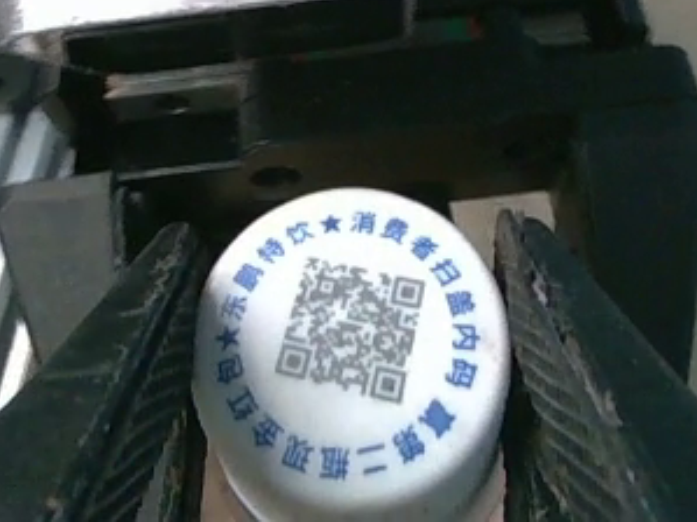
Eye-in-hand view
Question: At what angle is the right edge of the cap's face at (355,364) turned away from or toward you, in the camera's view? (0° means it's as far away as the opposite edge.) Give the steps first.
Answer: Normal (right, down, forward): (-0.07, -0.20, -0.98)
Result: toward by 4 degrees

